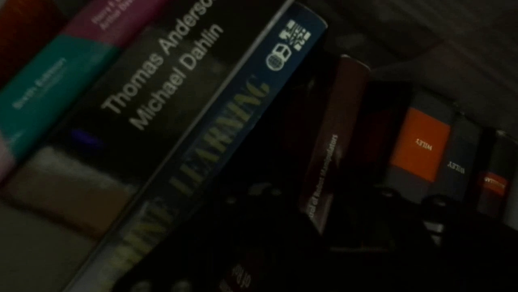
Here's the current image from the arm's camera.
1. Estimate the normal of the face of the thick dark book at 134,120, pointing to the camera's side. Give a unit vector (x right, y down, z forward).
[0.24, -0.05, -0.97]
